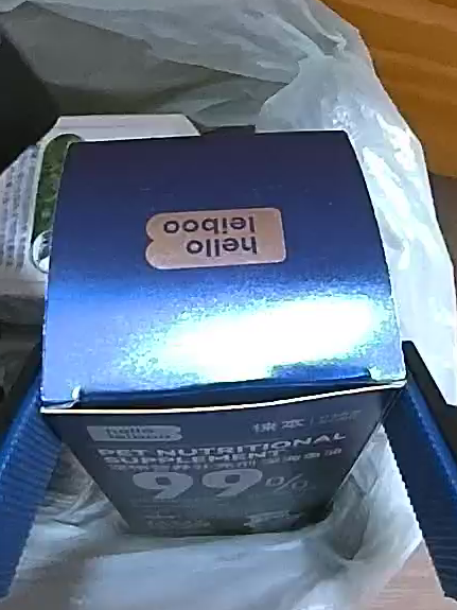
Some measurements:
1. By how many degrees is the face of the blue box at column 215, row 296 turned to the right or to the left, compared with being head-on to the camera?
2° to the left.
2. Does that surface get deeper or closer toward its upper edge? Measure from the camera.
Deeper.
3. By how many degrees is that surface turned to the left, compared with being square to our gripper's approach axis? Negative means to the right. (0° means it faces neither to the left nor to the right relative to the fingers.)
2
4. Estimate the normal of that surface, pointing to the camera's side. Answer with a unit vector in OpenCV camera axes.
(-0.02, -0.35, -0.94)
